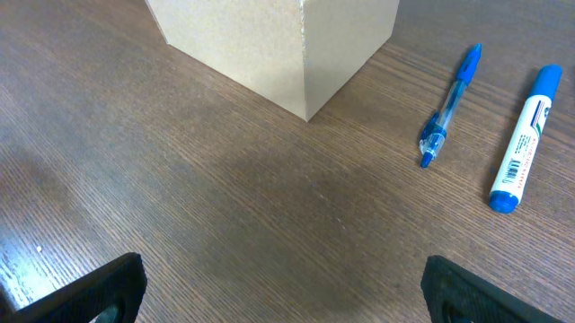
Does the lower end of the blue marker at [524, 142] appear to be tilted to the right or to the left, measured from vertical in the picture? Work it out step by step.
Ends: lower [499, 212]; upper [553, 65]
Result: to the left
